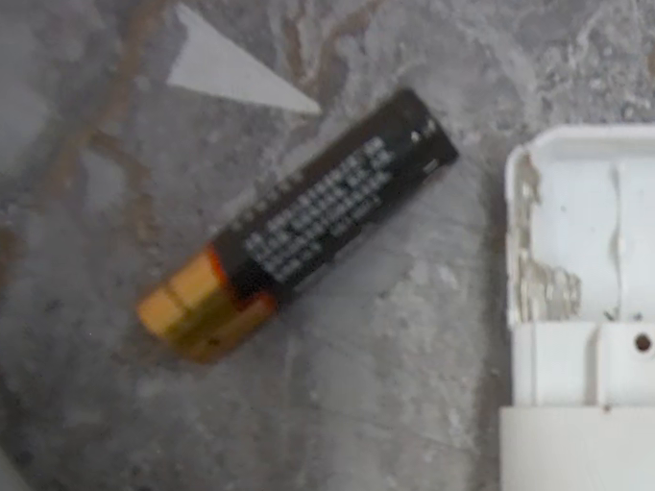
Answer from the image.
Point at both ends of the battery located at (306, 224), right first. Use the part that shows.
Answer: (431, 113) and (169, 346)
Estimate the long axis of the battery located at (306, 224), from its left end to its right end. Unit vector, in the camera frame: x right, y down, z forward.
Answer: x=0.72, y=-0.68, z=-0.14
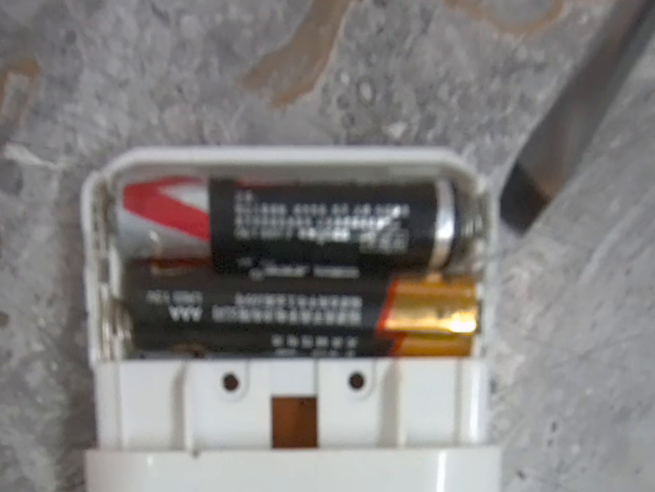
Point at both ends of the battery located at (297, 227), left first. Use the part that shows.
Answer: (115, 221) and (477, 232)
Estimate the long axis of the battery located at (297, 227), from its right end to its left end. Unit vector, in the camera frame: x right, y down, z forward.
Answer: x=-1.00, y=-0.03, z=-0.06
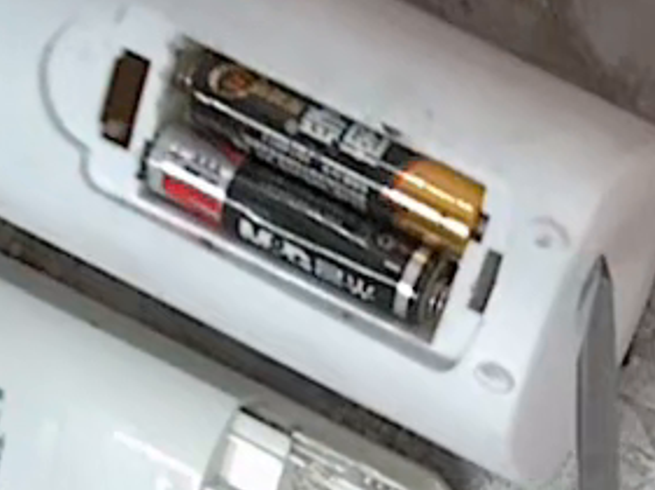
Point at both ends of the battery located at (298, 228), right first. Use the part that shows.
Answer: (444, 307) and (145, 146)
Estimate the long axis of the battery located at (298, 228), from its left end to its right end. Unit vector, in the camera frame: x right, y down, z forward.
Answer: x=0.85, y=0.42, z=-0.31
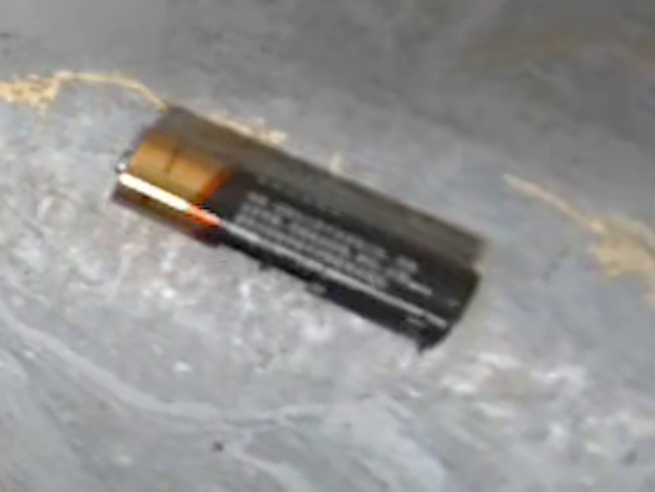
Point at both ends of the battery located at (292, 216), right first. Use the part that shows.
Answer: (469, 303) and (134, 137)
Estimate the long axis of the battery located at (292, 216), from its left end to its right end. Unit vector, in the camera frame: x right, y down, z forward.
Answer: x=0.87, y=0.49, z=0.09
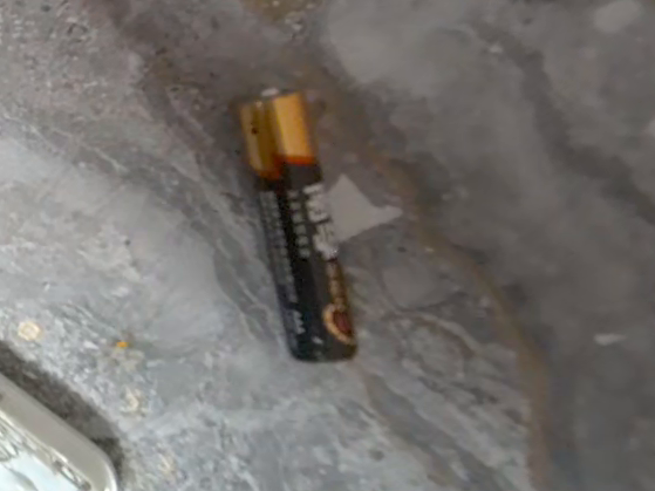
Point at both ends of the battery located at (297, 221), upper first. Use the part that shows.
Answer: (266, 91) and (331, 361)
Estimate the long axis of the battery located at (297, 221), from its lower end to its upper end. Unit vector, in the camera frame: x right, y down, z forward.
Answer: x=-0.17, y=-0.96, z=-0.20
